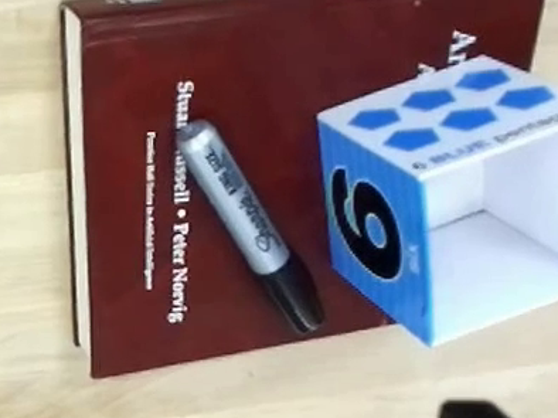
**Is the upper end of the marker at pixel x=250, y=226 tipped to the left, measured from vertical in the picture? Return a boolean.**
true

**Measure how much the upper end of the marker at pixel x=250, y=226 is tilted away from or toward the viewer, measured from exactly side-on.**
37 degrees toward the viewer

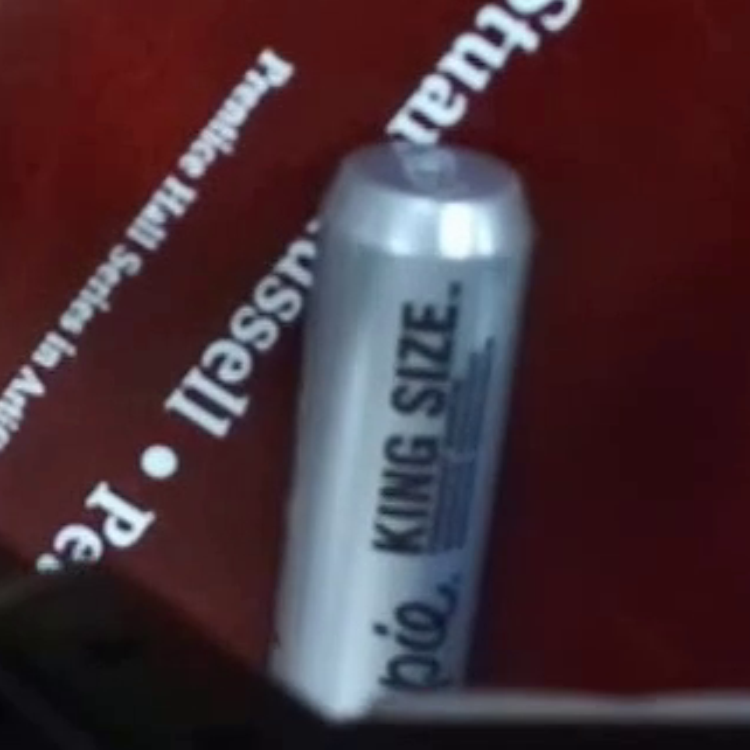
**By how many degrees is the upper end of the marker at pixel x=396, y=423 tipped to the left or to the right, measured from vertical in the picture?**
7 degrees to the right

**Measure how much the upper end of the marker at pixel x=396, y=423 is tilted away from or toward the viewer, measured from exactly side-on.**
27 degrees toward the viewer

